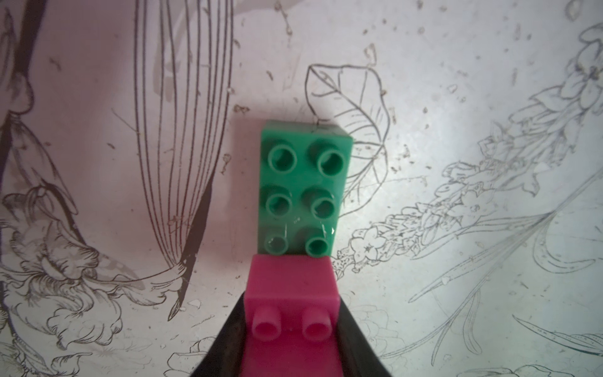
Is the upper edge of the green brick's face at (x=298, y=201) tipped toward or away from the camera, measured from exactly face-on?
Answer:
Toward
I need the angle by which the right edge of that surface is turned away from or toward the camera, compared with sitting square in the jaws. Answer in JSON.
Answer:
{"direction": "none", "degrees": 0}
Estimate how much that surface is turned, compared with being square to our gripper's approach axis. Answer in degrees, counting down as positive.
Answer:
-6
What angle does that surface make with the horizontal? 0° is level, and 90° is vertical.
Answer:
4°
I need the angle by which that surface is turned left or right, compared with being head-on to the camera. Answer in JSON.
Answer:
{"direction": "right", "degrees": 2}
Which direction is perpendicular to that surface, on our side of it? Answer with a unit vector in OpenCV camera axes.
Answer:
(0.04, 0.37, -0.93)
